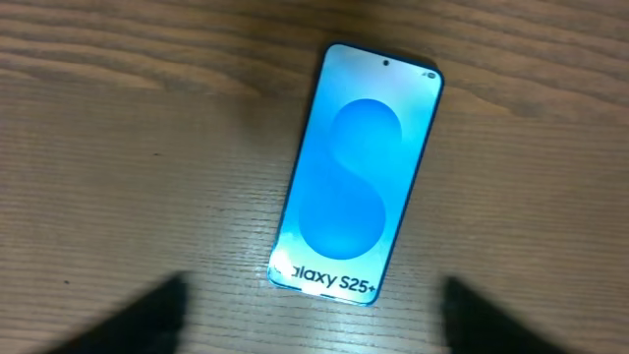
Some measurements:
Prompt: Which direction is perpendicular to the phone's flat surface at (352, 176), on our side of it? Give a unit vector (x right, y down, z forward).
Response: [0.01, 0.15, -0.99]

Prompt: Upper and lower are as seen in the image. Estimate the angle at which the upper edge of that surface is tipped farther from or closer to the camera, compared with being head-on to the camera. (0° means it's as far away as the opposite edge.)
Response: 9° closer to the camera

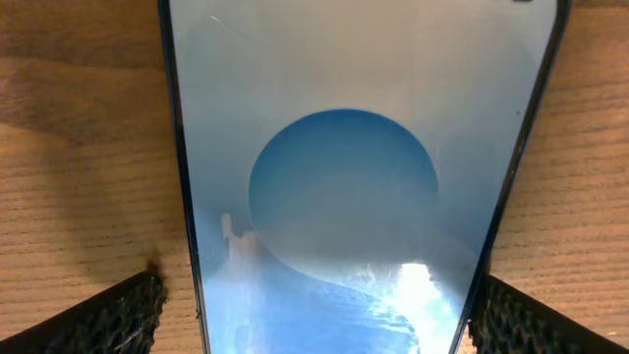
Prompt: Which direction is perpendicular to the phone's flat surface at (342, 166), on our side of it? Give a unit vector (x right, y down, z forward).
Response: [-0.02, 0.41, -0.91]

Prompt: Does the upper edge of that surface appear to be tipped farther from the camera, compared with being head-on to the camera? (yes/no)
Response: No

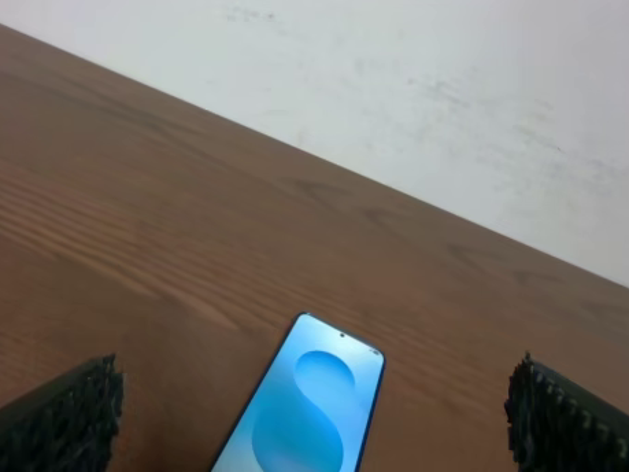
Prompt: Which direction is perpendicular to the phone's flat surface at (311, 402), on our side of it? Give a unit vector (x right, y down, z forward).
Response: [0.34, -0.76, -0.55]

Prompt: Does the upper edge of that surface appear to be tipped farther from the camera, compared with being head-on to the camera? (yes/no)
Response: Yes

